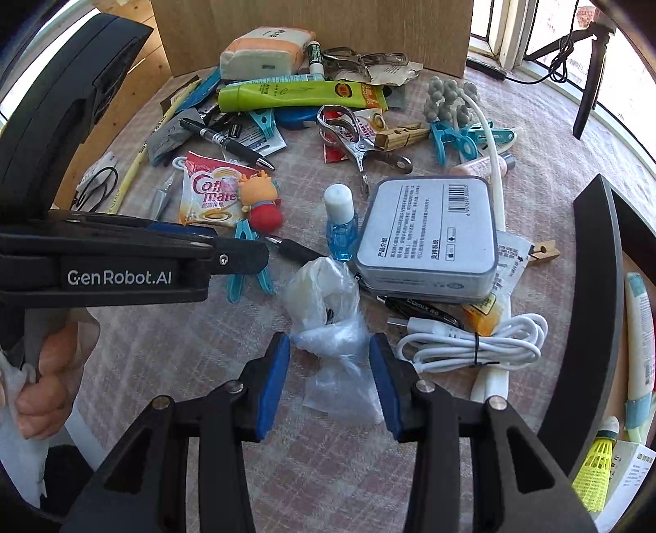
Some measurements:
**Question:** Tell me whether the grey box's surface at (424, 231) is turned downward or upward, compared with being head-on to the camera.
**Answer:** up

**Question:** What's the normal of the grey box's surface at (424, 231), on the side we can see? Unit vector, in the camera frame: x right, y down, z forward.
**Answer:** [-0.38, -0.57, -0.73]

